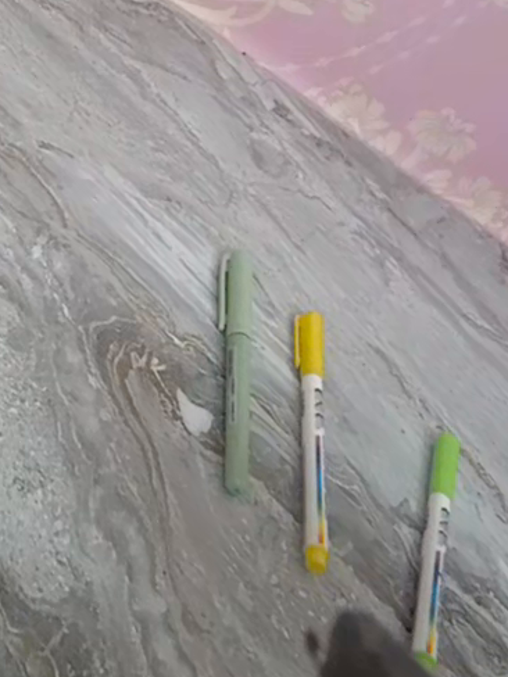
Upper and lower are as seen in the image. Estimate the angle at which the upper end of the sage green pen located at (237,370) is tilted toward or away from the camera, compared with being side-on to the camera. Away by 38 degrees.
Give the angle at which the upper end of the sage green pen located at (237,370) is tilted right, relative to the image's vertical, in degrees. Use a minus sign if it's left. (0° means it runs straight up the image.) 0
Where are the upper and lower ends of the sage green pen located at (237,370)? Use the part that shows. (237,250) and (236,496)
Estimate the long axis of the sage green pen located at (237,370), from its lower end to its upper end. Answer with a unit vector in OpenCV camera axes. [0.01, -0.77, 0.64]
